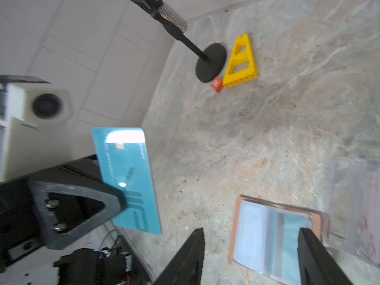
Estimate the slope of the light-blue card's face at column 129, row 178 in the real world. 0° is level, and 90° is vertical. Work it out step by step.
Normal (right, down, forward): [-0.47, 0.26, -0.84]
Up: [-0.77, -0.26, -0.58]
Result: 39°
